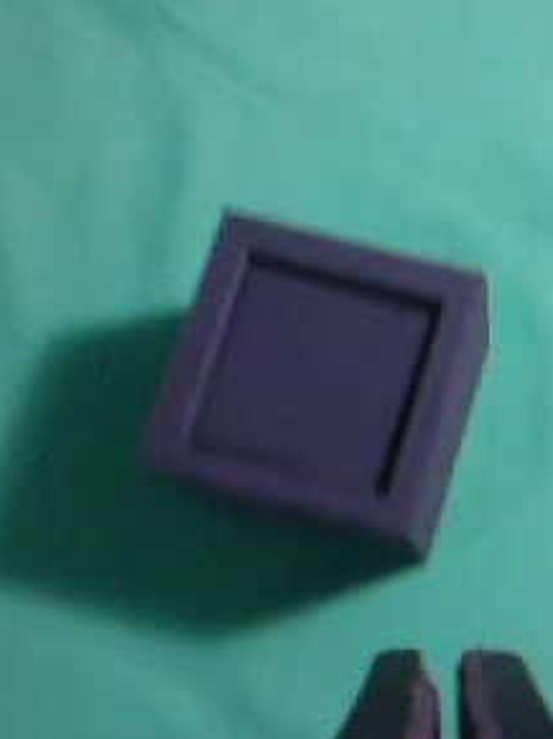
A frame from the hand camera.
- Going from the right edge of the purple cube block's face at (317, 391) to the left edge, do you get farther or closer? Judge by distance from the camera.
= farther
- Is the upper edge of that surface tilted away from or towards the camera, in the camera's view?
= away from the camera
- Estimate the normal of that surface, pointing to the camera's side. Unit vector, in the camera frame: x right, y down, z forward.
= (-0.21, -0.28, -0.94)
